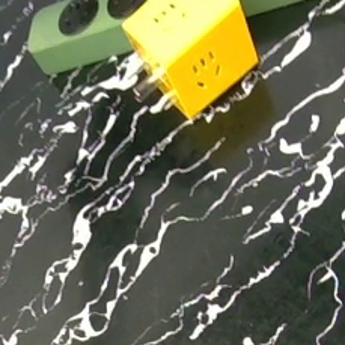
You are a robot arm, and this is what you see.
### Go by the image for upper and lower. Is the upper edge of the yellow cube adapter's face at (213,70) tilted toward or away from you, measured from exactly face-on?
toward me

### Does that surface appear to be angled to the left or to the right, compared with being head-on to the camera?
to the right

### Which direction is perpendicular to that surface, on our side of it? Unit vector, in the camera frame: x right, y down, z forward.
x=0.51, y=0.58, z=-0.63

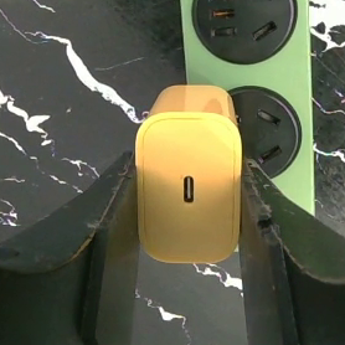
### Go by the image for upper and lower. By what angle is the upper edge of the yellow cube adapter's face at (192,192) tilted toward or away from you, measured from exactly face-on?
27 degrees toward me

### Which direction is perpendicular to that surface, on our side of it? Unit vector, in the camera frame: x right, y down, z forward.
x=-0.10, y=0.41, z=-0.91

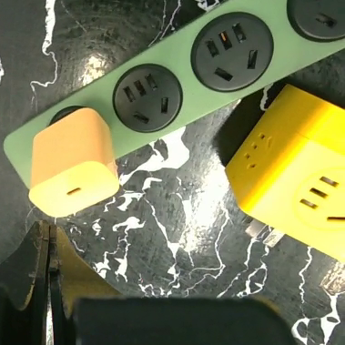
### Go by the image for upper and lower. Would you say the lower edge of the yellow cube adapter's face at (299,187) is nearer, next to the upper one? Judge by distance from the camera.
no

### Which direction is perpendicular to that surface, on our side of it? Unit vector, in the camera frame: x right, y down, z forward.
x=0.02, y=0.35, z=-0.94

